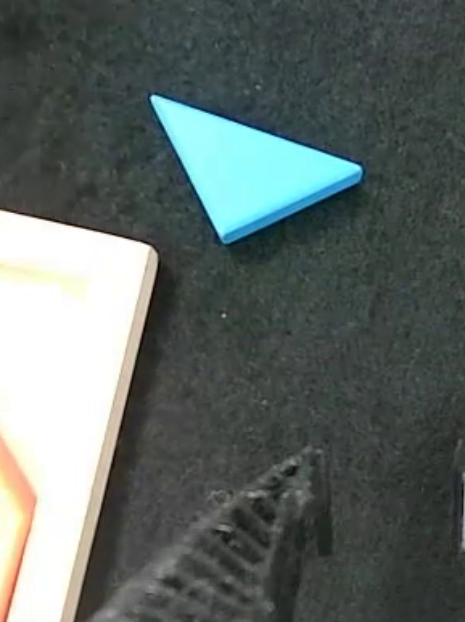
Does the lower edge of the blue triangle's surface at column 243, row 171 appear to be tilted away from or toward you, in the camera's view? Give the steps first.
Normal (right, down, forward): (-0.11, -0.20, -0.97)
Result: Toward me.
